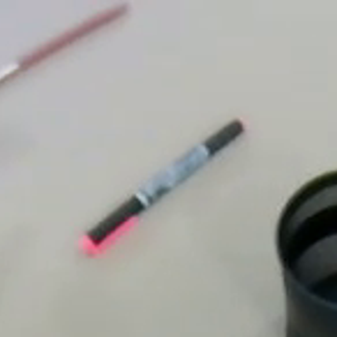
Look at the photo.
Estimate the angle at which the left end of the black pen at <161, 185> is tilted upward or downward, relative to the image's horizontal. Downward by 39 degrees.
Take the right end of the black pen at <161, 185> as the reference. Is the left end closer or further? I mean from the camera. Closer.
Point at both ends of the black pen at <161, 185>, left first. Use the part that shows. <83, 250> and <241, 123>
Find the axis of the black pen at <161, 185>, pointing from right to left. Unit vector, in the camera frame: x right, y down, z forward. x=-0.74, y=0.60, z=-0.31
